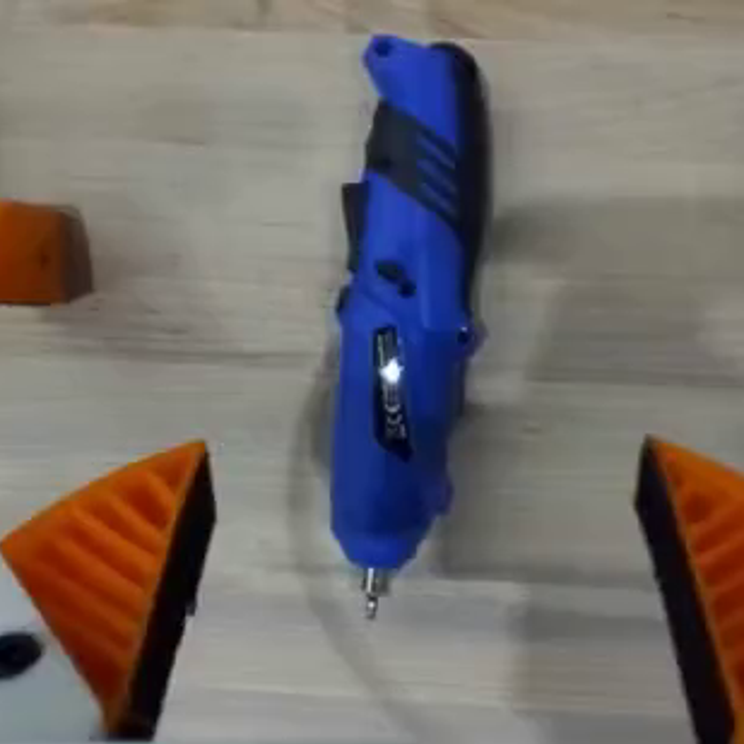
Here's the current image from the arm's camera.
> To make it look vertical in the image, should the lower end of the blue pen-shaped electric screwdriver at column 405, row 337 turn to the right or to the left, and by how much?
Turn it 7° right
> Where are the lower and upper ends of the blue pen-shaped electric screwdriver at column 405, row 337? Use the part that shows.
column 369, row 615 and column 444, row 43
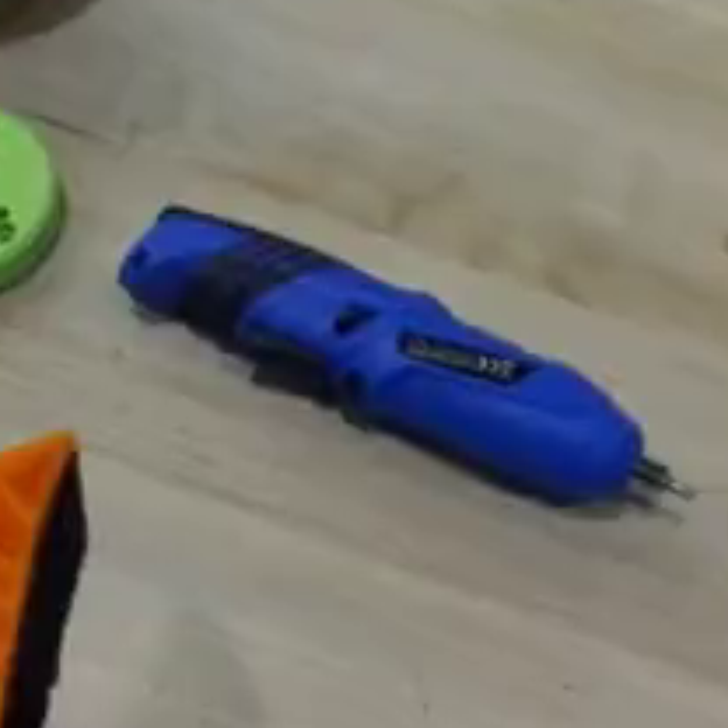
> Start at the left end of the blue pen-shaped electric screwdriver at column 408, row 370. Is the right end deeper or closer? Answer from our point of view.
Closer
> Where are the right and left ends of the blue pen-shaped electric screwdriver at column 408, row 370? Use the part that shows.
column 685, row 500 and column 133, row 241
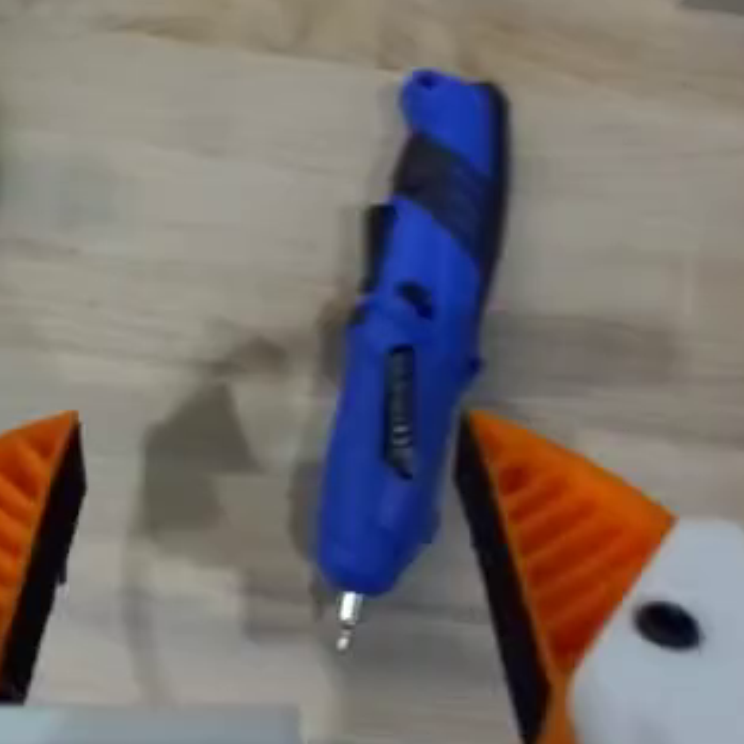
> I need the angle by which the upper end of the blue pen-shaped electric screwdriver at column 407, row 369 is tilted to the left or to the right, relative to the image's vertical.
13° right
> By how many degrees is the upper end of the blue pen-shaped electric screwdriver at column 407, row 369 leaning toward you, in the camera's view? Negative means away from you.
-6
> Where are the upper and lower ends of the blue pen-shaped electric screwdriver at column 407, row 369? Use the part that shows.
column 475, row 78 and column 342, row 650
